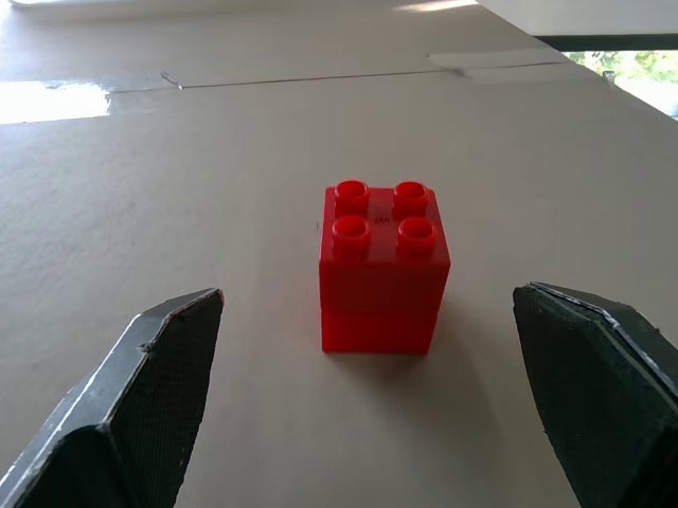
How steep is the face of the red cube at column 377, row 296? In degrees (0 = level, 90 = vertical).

88°.

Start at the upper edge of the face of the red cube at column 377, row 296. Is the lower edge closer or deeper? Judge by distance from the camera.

Deeper.

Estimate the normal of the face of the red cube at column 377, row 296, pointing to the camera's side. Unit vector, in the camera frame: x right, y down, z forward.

[-0.05, 0.64, -0.76]

